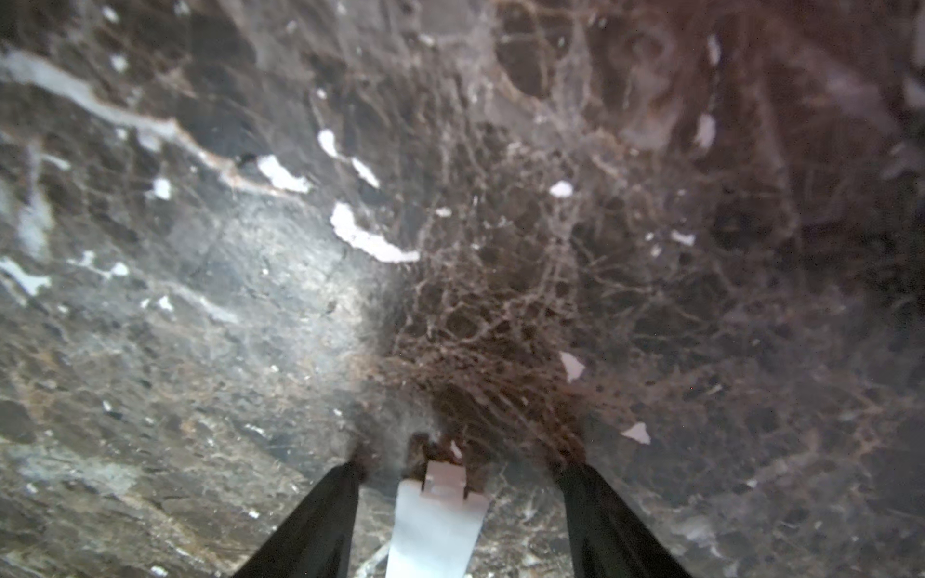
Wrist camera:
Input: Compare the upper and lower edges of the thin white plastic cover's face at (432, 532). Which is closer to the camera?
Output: the upper edge
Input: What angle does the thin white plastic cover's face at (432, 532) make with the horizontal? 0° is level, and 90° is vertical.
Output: 4°
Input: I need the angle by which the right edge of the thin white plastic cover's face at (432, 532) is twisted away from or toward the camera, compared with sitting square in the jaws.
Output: 5° toward the camera
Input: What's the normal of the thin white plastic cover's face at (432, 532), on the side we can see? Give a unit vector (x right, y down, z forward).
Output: (-0.07, 0.38, -0.92)
